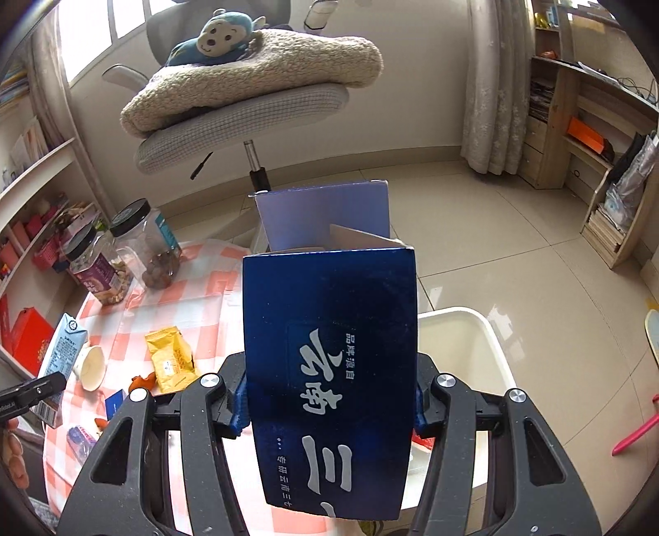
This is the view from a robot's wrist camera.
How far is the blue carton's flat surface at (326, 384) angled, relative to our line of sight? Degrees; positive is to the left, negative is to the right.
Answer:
8
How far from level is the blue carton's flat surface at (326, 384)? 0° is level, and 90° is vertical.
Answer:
34 deg.
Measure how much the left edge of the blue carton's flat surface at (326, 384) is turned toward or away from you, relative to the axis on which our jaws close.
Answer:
8 deg away.
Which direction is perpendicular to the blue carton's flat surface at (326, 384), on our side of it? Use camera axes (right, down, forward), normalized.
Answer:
x=-0.13, y=-0.17, z=-0.98
